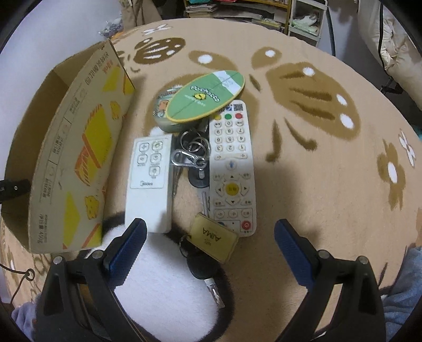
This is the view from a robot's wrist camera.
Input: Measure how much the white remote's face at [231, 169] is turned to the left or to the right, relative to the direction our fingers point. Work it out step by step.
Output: Normal (right, down, forward): (-0.16, -0.28, -0.95)
Fingers: (-0.01, -0.23, 0.97)
Result: To the left by 11°.
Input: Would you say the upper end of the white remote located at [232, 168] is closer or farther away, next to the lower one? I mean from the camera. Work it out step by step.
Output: Ends: upper [228, 100]; lower [233, 237]
Axis, lower to upper (right, down, forward): (0.00, -0.96, 0.28)
Result: Farther away.
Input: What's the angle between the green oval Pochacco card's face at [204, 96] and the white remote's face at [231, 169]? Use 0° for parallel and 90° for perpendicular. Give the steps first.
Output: Normal (right, down, forward): (0.17, -0.46, -0.87)
Other normal: (-0.16, -0.28, -0.95)
Result: 22°.
